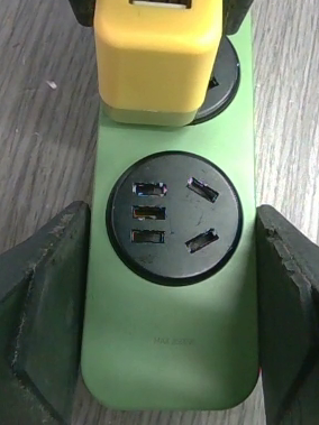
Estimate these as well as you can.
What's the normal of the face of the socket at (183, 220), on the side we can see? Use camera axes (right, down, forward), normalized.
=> [0.01, -0.18, -0.98]
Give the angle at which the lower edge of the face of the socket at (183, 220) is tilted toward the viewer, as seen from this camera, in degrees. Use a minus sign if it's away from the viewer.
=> 9
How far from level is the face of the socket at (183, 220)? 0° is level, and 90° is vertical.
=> 6°
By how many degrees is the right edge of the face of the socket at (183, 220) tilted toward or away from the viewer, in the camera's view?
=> away from the viewer by 4°
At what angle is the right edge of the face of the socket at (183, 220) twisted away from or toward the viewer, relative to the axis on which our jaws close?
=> away from the viewer by 3°
